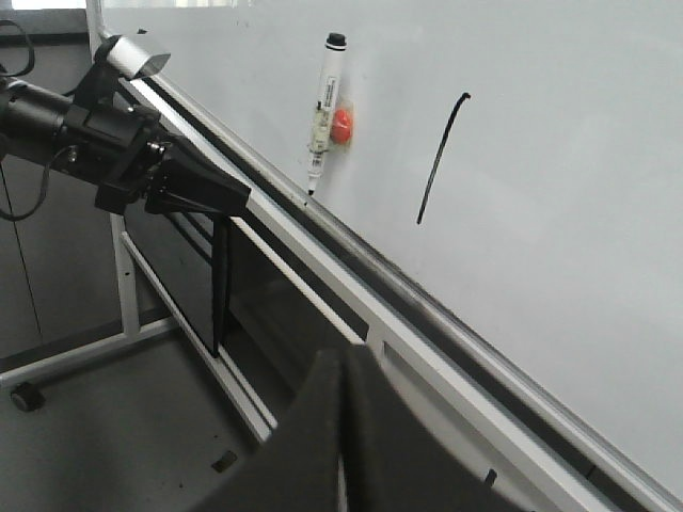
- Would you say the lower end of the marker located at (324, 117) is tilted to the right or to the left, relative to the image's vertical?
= To the left
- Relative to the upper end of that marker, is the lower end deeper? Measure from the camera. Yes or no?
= Yes
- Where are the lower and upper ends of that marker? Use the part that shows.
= (311, 195) and (337, 33)
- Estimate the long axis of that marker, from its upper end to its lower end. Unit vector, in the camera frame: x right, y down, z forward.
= [-0.18, 0.83, 0.53]
